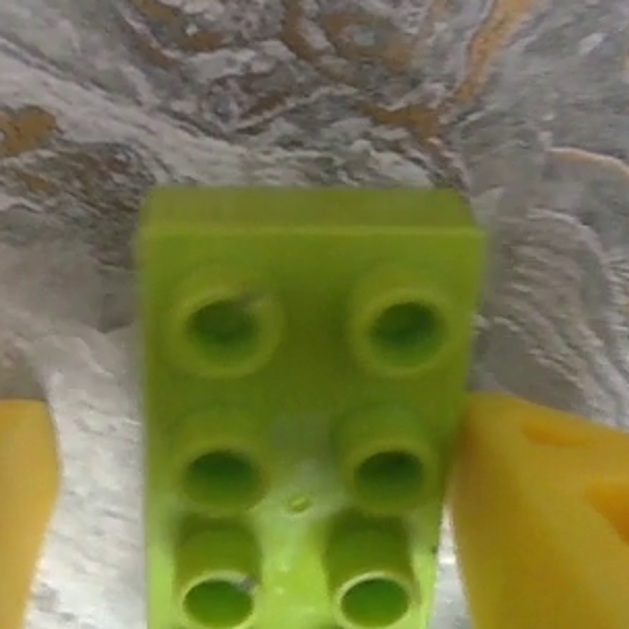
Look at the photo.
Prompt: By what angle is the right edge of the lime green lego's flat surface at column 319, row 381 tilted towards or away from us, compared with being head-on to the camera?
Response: Away by 9°.

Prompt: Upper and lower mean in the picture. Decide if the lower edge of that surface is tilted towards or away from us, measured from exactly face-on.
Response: Away.

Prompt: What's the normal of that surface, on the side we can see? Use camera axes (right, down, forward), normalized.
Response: (0.12, 0.53, -0.84)

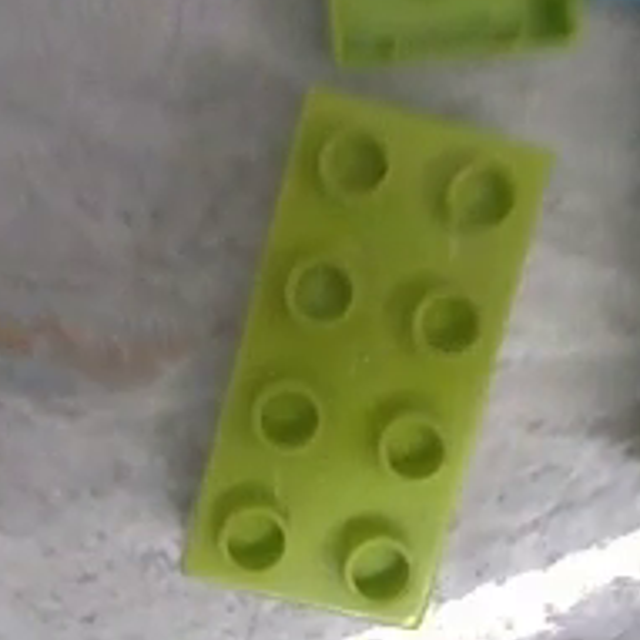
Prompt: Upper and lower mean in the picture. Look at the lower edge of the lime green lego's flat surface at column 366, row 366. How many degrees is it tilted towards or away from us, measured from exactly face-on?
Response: Away by 10°.

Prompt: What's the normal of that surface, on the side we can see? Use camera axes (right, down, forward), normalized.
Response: (0.08, 0.14, -0.99)

